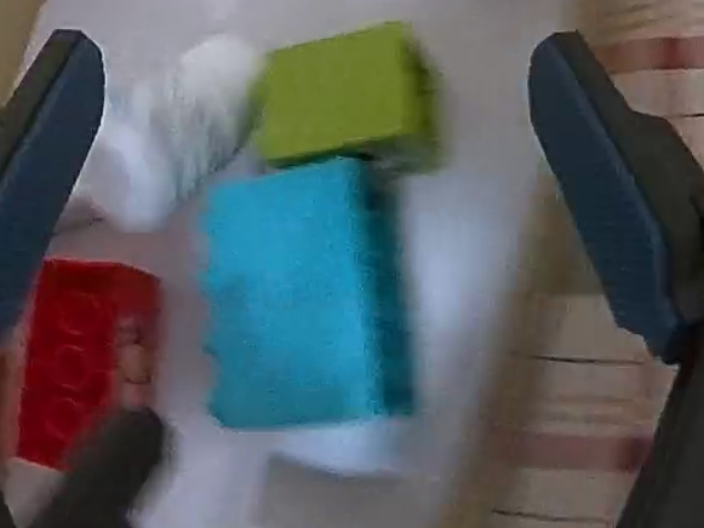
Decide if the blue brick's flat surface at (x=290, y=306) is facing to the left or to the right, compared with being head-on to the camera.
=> Left.
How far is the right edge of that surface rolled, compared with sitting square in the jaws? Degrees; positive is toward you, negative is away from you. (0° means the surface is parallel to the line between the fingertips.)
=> 25
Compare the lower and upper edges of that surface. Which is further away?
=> Upper.
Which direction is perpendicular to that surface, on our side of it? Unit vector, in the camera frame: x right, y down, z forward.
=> [-0.37, -0.17, -0.91]
